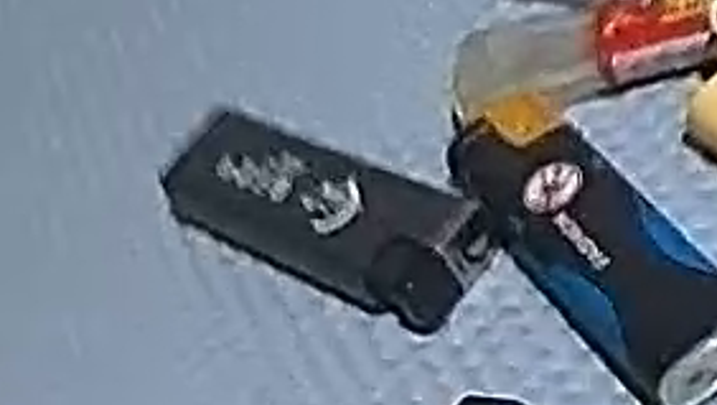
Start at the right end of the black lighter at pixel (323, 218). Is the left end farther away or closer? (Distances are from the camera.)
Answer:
Farther away
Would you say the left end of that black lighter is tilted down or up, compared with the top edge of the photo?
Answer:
Up
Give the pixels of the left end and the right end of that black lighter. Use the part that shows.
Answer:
(172, 146) and (477, 286)
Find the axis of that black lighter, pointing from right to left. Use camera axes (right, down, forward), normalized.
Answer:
(-0.67, -0.27, 0.69)
